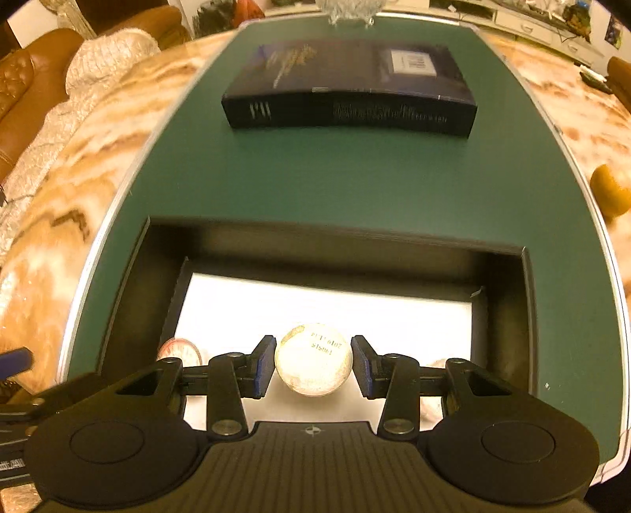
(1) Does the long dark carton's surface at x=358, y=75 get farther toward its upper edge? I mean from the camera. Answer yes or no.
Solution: yes
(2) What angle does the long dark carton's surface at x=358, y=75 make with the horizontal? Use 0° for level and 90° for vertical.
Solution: 1 deg
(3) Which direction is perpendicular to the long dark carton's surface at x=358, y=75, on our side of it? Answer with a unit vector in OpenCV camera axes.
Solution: [-0.11, -0.45, -0.89]
